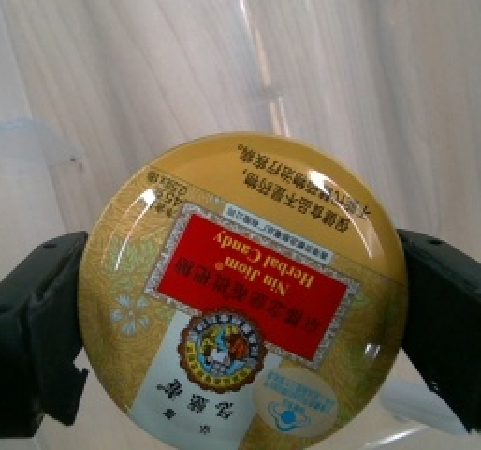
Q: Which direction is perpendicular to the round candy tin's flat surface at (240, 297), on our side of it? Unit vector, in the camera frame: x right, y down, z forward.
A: x=0.09, y=0.07, z=-0.99
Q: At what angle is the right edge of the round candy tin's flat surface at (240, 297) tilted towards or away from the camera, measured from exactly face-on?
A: 5° away
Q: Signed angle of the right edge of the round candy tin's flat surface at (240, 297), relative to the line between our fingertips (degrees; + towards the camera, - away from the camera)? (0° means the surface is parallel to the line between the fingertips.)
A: 0
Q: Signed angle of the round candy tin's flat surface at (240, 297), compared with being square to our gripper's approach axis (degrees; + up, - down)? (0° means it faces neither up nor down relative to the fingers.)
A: 13
